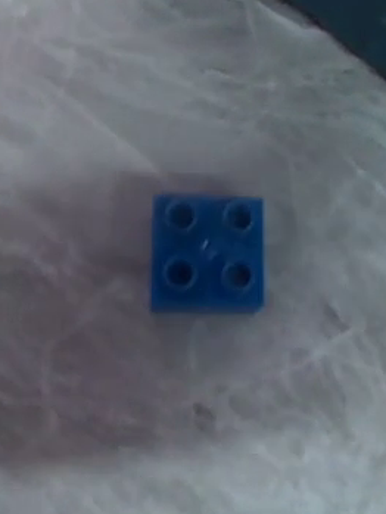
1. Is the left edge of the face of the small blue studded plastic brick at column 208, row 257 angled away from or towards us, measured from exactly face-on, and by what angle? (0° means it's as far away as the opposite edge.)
4 deg towards.
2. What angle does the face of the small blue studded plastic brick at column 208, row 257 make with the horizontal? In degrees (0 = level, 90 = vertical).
2 deg.
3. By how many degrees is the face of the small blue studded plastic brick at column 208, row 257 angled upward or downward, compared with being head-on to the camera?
11 deg up.
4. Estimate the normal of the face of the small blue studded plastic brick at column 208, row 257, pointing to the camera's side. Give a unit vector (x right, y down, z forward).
(0.05, -0.18, -0.98)
